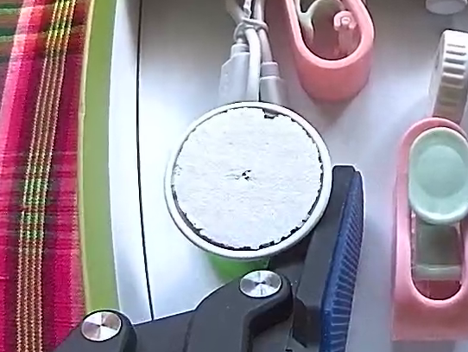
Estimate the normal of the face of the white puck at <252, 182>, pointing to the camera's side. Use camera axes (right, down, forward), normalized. [-0.24, -0.43, -0.87]
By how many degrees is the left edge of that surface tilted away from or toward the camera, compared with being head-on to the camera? Away from the camera by 13 degrees
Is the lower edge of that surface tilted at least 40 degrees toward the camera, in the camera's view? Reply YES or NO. NO
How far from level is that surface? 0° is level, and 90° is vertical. 6 degrees
